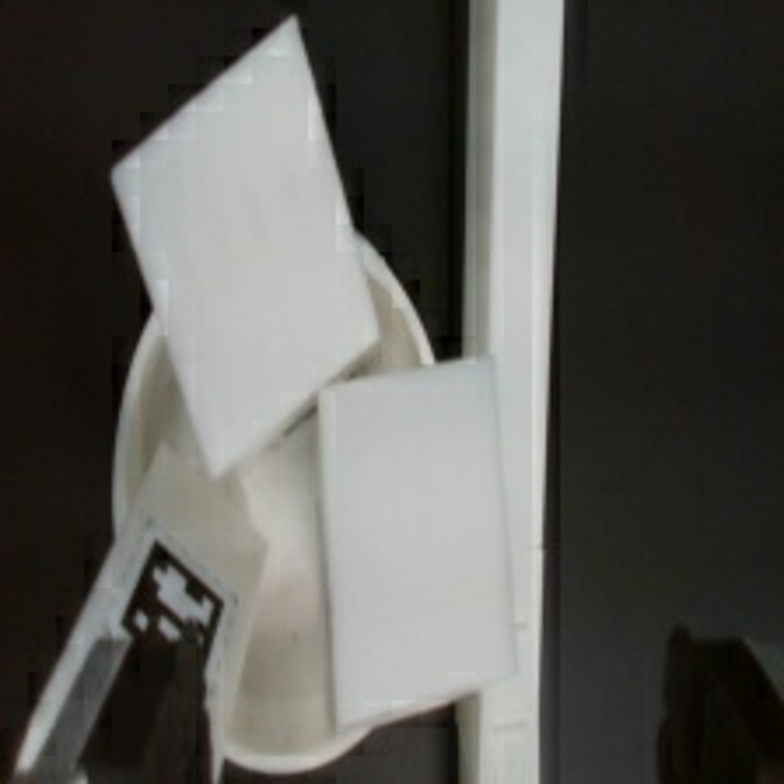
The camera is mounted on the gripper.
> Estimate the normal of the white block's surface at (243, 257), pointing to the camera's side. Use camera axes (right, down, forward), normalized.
[0.12, 0.21, -0.97]
